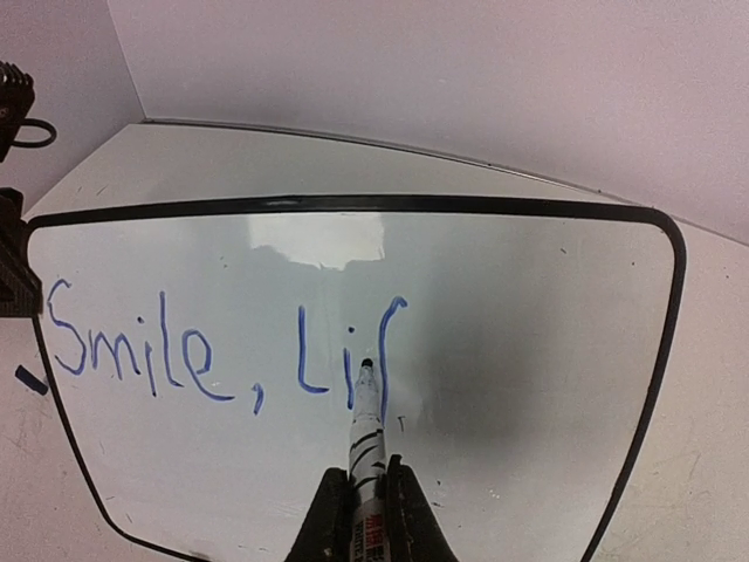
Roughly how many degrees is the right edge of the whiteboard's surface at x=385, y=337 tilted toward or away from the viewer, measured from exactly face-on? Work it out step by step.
Normal (right, down, forward): (-0.09, 0.24, -0.97)
Result: Toward the viewer by 4°
